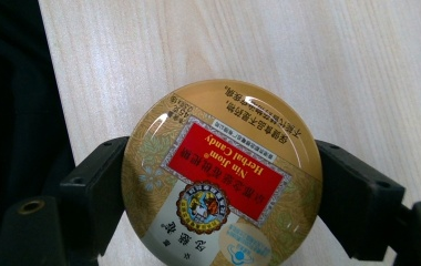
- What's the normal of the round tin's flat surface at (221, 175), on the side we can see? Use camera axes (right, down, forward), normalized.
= [0.02, -0.01, -1.00]
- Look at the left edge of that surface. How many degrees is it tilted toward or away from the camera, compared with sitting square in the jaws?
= Away by 3°.
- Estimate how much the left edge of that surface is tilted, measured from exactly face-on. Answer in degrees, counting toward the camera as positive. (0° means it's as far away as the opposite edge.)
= 4
